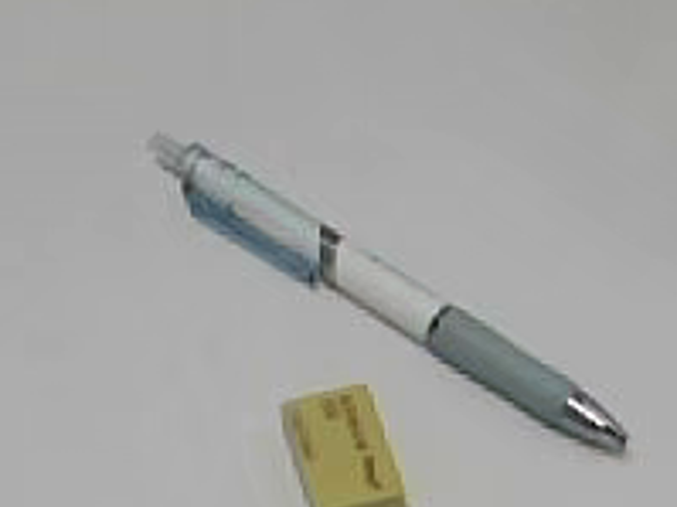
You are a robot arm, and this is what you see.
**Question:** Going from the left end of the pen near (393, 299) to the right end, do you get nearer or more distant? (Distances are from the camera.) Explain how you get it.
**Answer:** Ends: right (627, 442); left (146, 149)
Axis, left to right (right, down, forward): [0.78, 0.46, -0.43]
Result: Nearer.

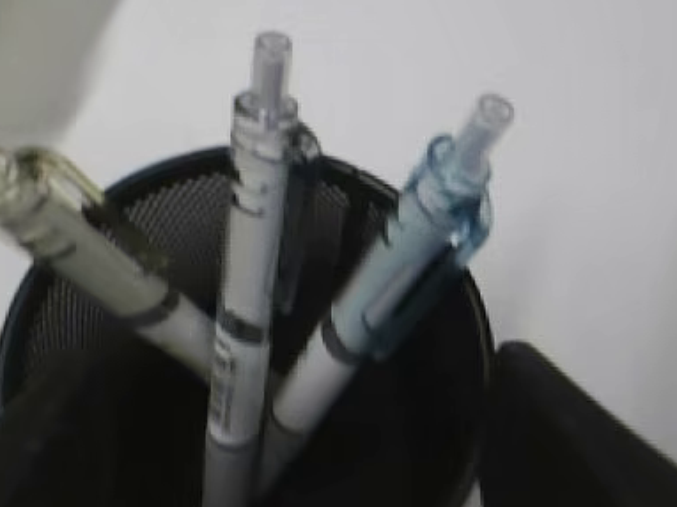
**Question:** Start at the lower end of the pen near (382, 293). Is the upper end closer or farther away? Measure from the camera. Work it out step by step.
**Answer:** Ends: upper (515, 107); lower (248, 482)
Axis, lower to upper (right, down, forward): [0.36, -0.59, -0.72]
Result: Closer.

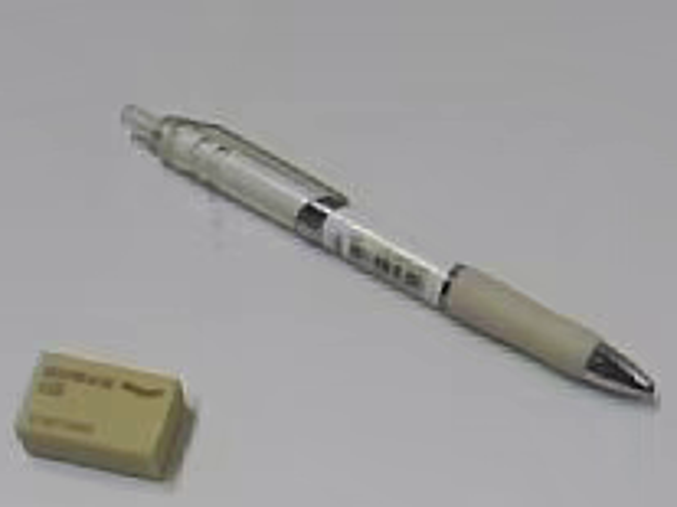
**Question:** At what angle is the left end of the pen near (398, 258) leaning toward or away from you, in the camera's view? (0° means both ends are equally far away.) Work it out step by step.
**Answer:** Ends: left (123, 109); right (653, 395)
Axis, right to left (right, down, forward): [-0.82, -0.42, 0.38]
Result: Away by 21 deg.

